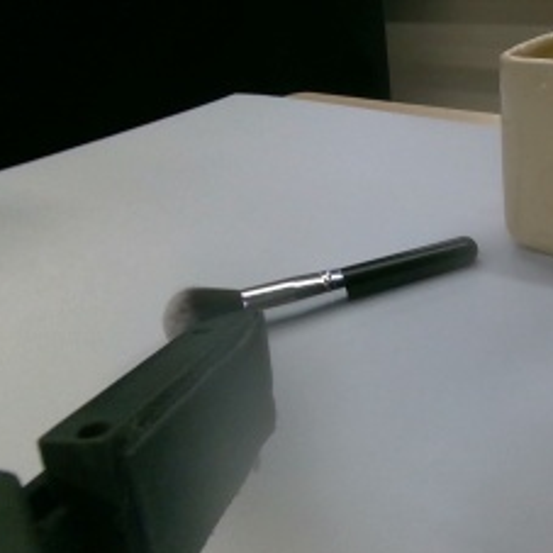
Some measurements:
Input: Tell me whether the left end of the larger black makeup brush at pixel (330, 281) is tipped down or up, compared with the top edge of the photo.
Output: Down
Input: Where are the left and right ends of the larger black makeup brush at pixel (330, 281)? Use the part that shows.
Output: (161, 315) and (477, 252)
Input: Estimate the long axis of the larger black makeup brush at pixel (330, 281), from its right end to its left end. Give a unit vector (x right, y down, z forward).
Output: x=-0.98, y=0.20, z=-0.02
